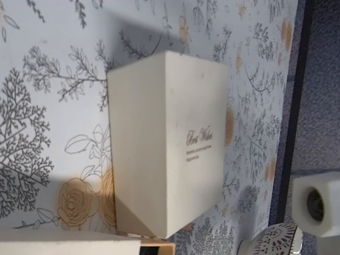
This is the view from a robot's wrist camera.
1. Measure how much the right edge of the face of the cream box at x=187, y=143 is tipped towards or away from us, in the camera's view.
67 deg away from us
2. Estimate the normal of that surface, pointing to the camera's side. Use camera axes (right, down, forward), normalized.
(0.90, -0.08, -0.43)
